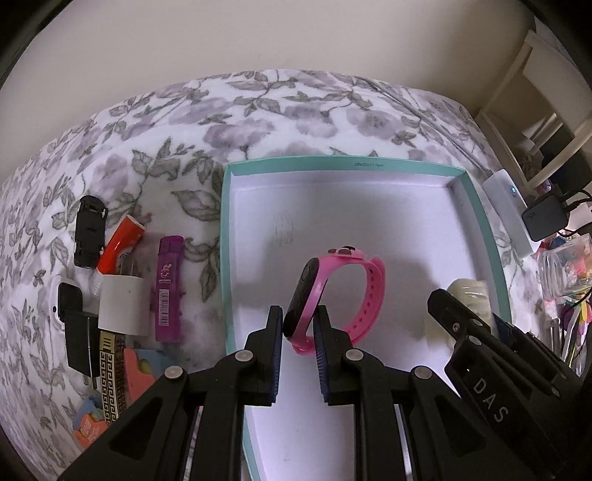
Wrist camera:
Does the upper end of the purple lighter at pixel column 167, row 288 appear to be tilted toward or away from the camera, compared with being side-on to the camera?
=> Away from the camera.
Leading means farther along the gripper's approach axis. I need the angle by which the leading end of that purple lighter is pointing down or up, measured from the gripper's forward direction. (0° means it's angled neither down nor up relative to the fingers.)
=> Up by 57°.
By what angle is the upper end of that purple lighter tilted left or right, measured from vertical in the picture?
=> Right by 1°.
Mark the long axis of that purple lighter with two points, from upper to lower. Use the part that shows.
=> column 170, row 234 and column 168, row 343
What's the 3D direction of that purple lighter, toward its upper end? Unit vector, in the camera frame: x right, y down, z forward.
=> (-0.09, -0.93, 0.35)
